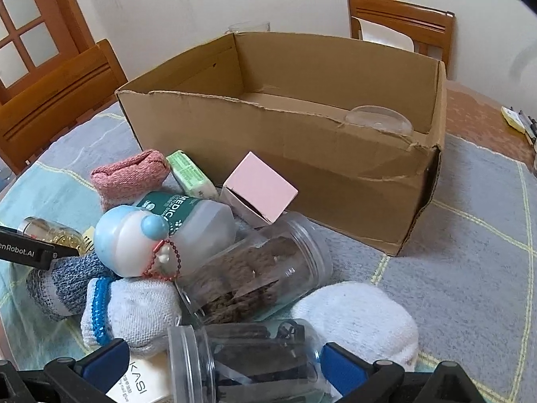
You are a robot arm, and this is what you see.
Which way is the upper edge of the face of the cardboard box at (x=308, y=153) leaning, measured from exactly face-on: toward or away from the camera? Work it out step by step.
Normal (right, down, forward): (-0.50, 0.66, -0.56)
Result: toward the camera
